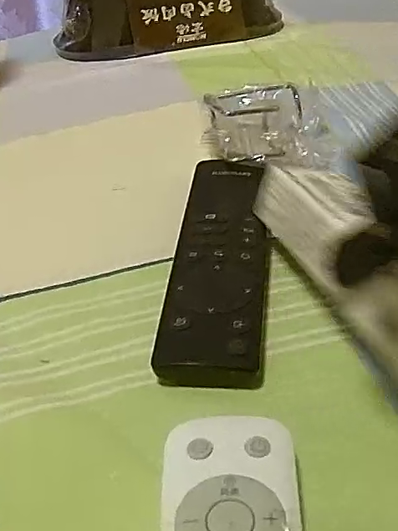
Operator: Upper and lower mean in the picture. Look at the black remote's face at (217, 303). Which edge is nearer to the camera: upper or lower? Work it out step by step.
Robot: Normal (right, down, forward): (-0.07, -0.78, -0.62)
Result: Lower
